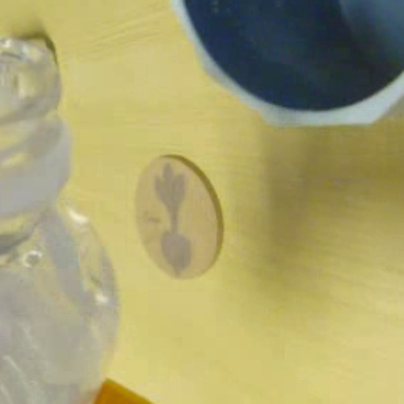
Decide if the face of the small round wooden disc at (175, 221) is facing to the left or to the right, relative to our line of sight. to the left
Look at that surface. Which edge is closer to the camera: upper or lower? the upper edge
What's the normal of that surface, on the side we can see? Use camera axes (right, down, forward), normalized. [-0.78, 0.10, -0.62]
